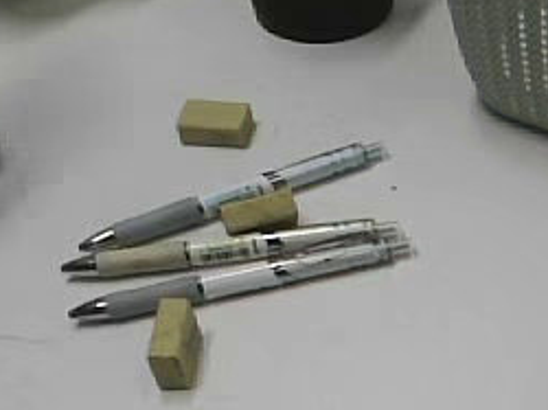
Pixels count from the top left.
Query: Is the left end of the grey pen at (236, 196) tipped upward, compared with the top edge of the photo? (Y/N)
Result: N
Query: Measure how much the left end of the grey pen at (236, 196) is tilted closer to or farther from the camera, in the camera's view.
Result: Closer by 9°
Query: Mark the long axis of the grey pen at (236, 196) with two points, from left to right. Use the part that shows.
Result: (80, 249) and (383, 145)
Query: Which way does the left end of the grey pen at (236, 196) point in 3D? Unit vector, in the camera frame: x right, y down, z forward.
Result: x=-0.92, y=0.35, z=-0.18
